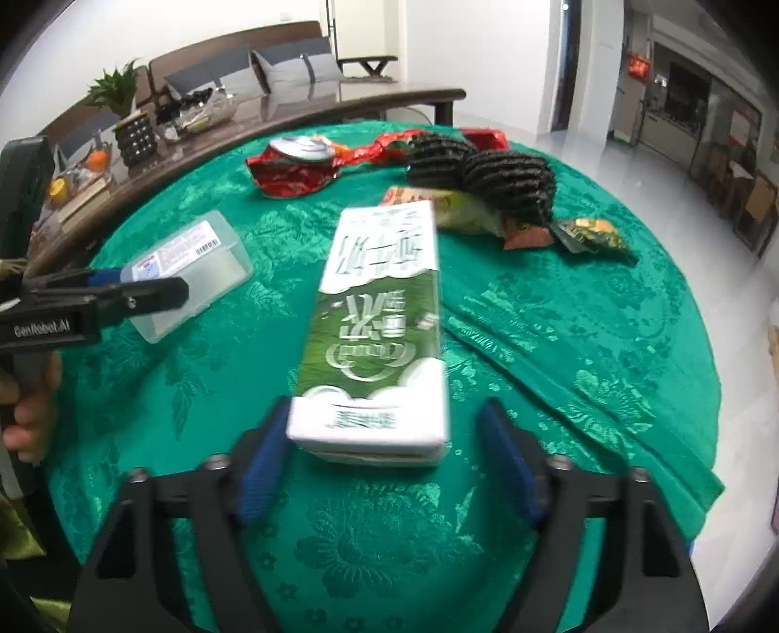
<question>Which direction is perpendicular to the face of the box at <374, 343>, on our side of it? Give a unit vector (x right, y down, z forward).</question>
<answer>x=-0.16, y=-0.61, z=-0.77</answer>
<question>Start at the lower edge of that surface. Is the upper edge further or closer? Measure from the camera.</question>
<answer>Further</answer>
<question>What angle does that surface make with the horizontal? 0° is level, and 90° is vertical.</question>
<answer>7°</answer>
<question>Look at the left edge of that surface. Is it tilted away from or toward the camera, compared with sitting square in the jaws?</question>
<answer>Away</answer>
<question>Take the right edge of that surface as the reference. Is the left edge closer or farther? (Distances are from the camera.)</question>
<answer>Farther</answer>
